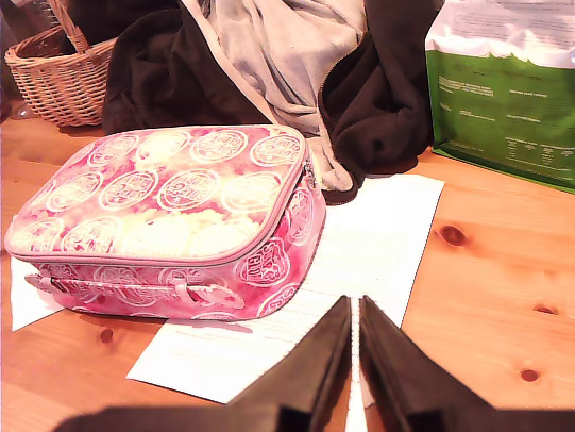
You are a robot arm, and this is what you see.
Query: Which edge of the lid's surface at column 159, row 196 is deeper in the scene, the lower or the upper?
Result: the upper edge
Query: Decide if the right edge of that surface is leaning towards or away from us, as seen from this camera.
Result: towards us
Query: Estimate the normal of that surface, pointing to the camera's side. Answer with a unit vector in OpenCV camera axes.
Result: (-0.26, -0.72, -0.64)
